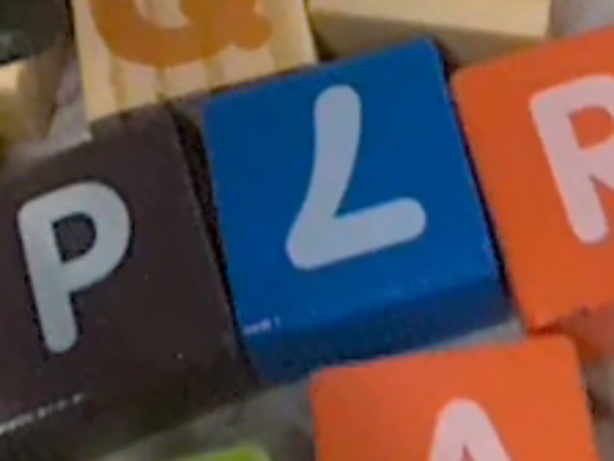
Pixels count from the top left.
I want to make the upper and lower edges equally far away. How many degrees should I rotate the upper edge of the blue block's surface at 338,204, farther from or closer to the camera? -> turn it 26 degrees closer to the camera
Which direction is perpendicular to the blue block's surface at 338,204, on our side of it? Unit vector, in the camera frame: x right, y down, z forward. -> [-0.15, -0.42, -0.89]
